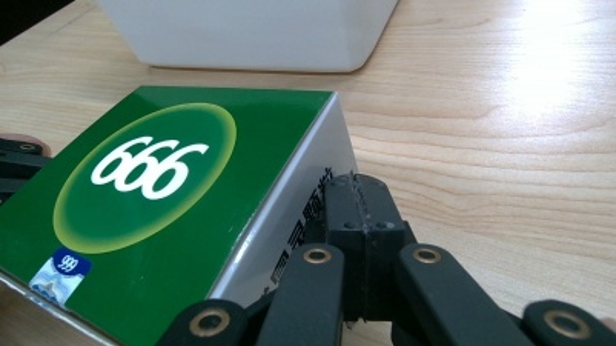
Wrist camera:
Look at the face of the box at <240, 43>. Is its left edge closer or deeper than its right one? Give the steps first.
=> Normal (right, down, forward): (-0.37, 0.78, -0.50)
Result: Deeper
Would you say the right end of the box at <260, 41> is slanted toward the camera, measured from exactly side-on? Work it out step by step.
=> Ends: right <393, 43>; left <108, 40>
Axis, left to right (right, down, forward): (0.90, 0.15, -0.40)
Result: Yes
